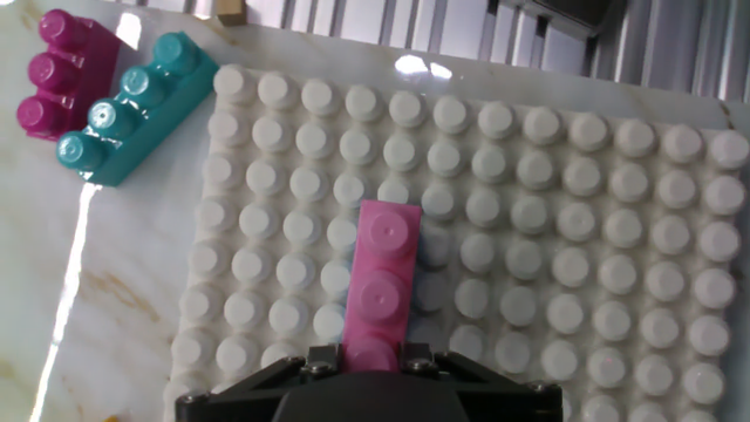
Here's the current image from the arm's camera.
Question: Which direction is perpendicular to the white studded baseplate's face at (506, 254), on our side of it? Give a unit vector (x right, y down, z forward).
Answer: [-0.06, -0.06, -1.00]

